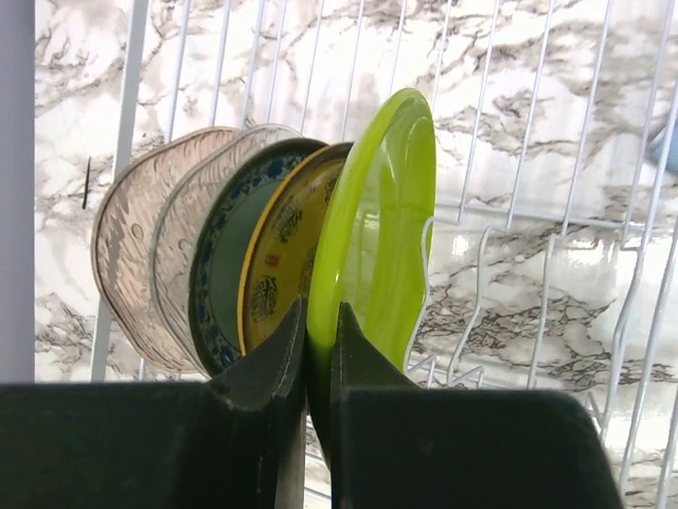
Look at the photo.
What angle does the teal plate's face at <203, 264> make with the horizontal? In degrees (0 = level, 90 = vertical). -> 62°
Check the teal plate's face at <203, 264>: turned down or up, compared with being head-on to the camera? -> down
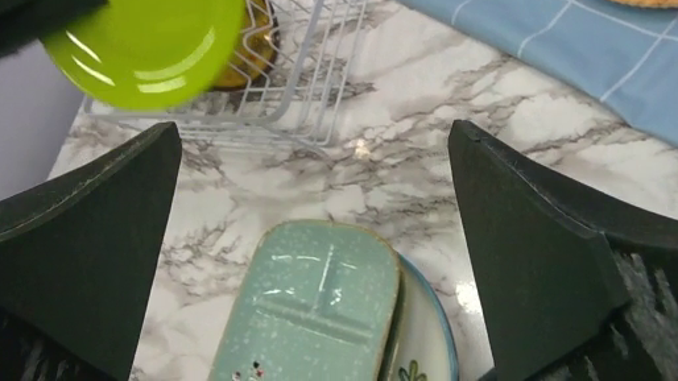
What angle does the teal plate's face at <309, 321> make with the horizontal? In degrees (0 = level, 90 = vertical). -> 2°
